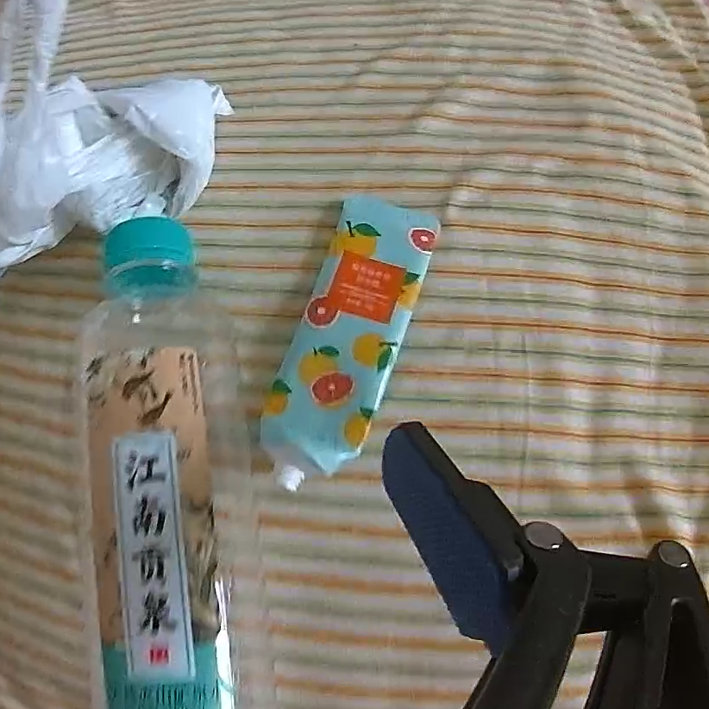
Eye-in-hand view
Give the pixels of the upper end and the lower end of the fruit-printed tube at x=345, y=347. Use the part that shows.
x=395, y=204 and x=285, y=487
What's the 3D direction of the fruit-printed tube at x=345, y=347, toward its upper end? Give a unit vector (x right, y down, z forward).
x=0.34, y=-0.89, z=0.29
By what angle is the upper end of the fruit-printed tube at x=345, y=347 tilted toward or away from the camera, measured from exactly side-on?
19 degrees away from the camera.
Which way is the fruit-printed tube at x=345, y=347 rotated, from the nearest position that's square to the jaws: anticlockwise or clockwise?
Clockwise.
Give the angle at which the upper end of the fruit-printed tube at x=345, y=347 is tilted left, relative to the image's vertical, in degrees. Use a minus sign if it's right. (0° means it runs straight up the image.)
-21
